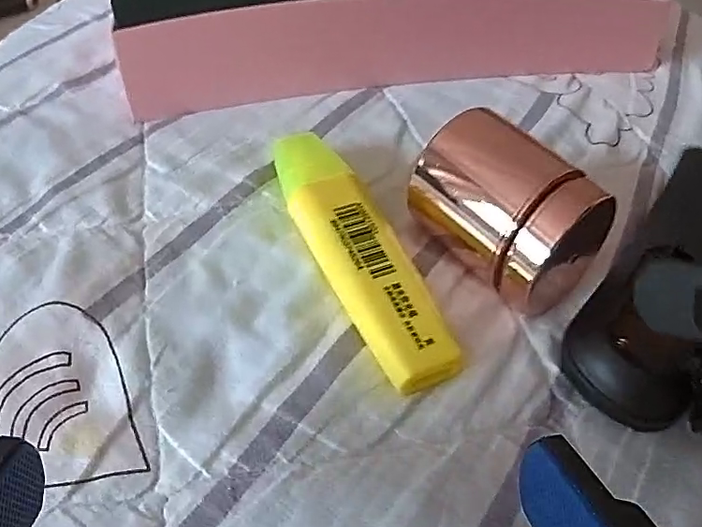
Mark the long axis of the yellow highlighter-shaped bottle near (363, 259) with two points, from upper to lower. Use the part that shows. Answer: (291, 132) and (431, 388)
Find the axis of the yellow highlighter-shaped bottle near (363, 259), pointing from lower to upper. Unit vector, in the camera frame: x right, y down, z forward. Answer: [-0.39, -0.74, 0.54]
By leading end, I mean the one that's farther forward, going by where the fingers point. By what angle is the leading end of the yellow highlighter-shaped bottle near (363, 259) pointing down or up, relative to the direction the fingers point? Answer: 37° up
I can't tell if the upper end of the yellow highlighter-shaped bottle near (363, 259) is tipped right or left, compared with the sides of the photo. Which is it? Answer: left
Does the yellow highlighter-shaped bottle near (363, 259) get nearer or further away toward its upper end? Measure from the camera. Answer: further away
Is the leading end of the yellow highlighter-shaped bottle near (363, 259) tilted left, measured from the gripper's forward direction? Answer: yes
